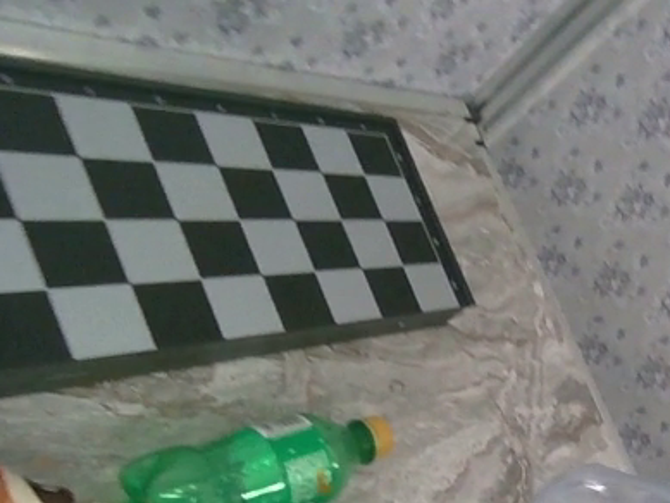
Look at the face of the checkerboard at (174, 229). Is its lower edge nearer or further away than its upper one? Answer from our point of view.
Nearer
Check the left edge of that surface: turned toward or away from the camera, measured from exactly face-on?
Toward
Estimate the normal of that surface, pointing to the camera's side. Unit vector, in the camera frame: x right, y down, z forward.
[0.48, -0.50, -0.72]
